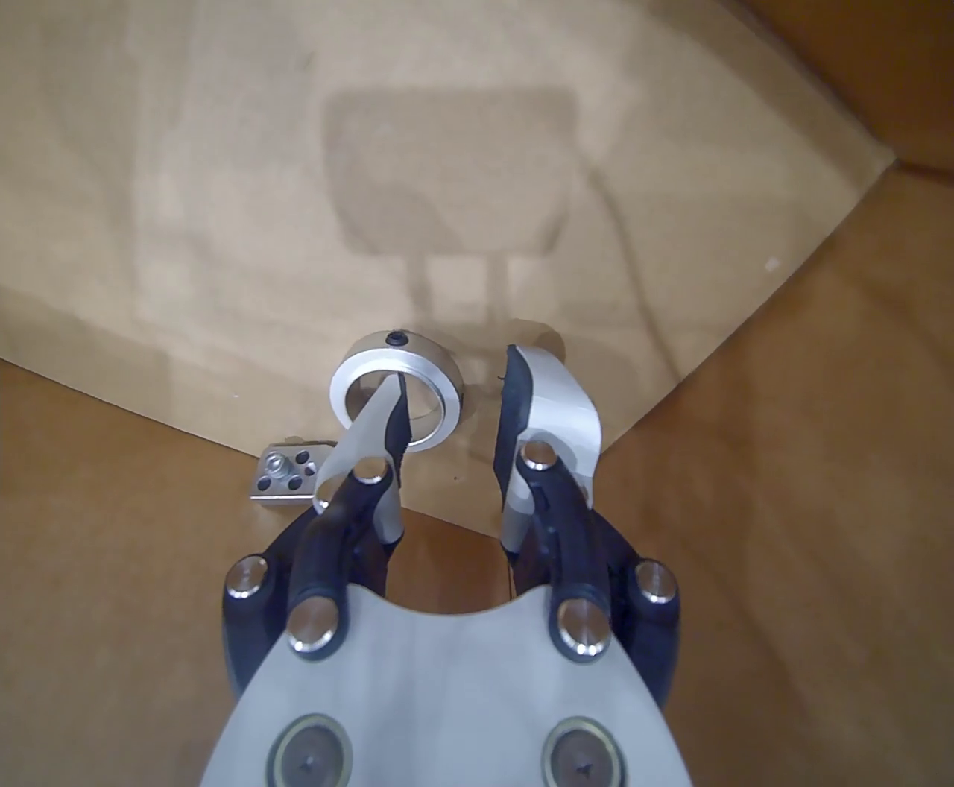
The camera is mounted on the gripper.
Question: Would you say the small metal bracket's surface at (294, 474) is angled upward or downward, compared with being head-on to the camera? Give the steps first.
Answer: Normal (right, down, forward): [-0.08, -0.49, -0.87]
Result: up

